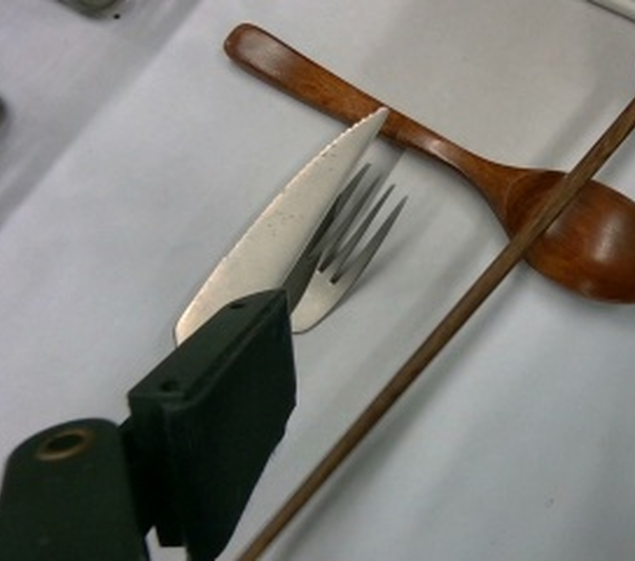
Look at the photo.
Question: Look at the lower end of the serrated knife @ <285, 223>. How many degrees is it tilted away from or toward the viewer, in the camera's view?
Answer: Toward the viewer by 3 degrees

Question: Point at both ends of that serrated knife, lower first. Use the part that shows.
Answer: <180, 343> and <385, 109>

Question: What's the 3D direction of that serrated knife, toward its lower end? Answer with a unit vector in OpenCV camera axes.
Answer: [-0.63, 0.77, -0.01]

